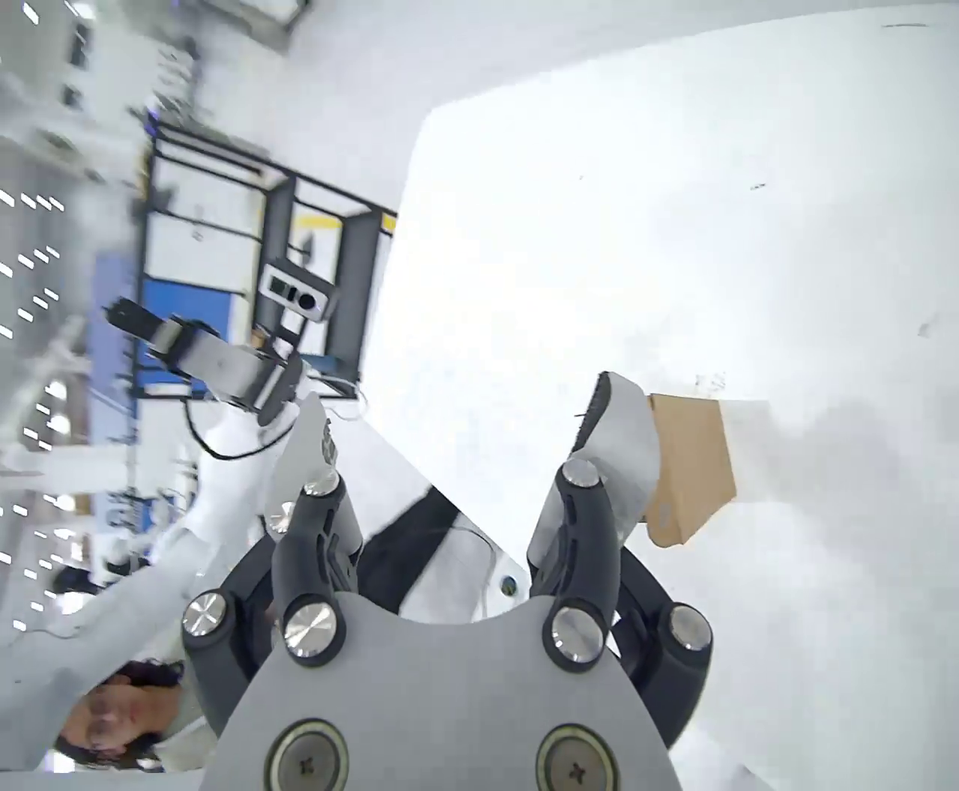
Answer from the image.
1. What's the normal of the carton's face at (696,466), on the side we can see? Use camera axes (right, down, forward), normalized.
[0.68, -0.19, -0.71]
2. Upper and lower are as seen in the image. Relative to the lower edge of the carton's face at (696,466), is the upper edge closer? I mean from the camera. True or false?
false
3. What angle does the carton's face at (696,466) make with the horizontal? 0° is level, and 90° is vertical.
89°
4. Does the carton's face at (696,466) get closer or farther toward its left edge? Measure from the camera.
closer
